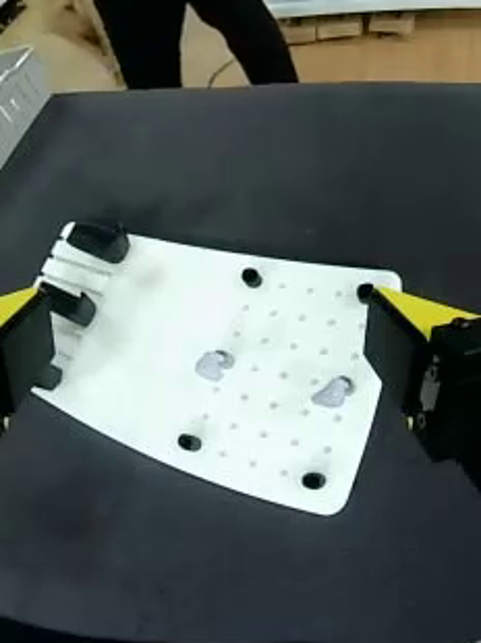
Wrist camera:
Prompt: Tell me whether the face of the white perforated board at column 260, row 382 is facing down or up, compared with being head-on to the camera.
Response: Up

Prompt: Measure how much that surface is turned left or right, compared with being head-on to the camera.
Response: 17° left

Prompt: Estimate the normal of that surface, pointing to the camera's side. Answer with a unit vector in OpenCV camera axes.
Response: [-0.33, -0.32, -0.89]

